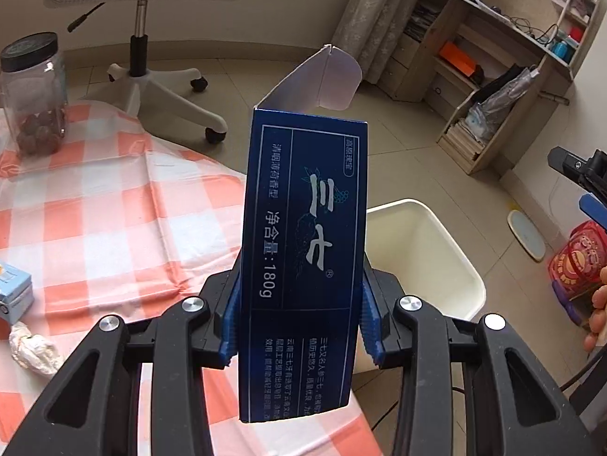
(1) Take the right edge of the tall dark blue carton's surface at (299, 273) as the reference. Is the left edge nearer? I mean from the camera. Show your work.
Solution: Normal (right, down, forward): x=0.18, y=0.06, z=-0.98
Result: yes
